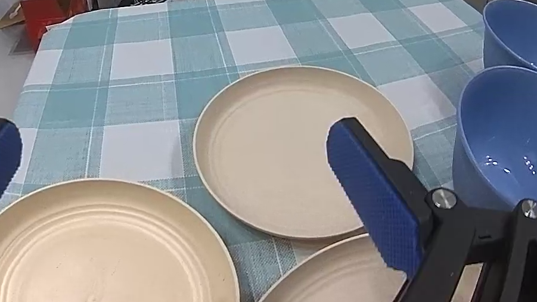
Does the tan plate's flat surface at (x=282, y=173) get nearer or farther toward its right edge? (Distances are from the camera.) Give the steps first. Normal (right, down, forward): (0.12, -0.63, -0.77)
Result: farther
